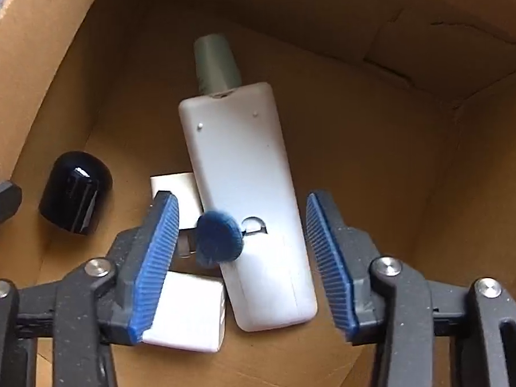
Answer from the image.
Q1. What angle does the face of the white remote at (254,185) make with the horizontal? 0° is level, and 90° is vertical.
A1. 10°.

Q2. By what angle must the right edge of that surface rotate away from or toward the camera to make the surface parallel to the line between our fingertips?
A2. 0°.

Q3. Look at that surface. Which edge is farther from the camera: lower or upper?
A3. The lower edge.

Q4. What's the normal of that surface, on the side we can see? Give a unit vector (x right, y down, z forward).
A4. (0.03, 0.21, -0.98)

